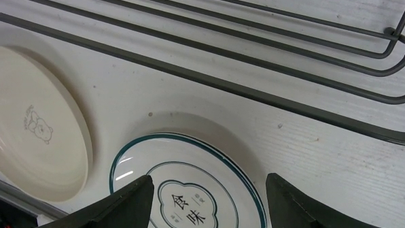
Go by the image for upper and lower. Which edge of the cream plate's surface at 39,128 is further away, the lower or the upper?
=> The lower edge
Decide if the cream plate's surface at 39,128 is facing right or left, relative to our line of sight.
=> Left
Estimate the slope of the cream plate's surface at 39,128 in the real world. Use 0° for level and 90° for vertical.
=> 2°
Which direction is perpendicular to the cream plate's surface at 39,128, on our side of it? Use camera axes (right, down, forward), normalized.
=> x=-0.39, y=0.28, z=-0.88
